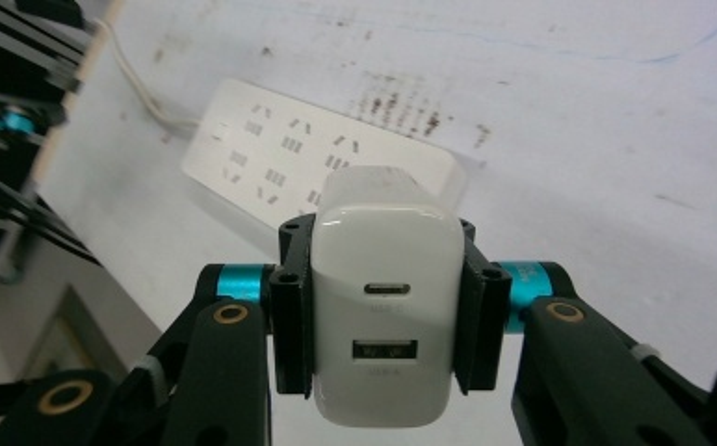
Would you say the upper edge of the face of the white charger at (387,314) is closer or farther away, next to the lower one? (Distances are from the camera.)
closer
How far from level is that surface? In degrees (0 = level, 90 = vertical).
42°
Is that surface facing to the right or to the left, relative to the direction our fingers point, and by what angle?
left by 1°
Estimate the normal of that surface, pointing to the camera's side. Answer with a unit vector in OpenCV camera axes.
(0.06, 0.27, -0.96)
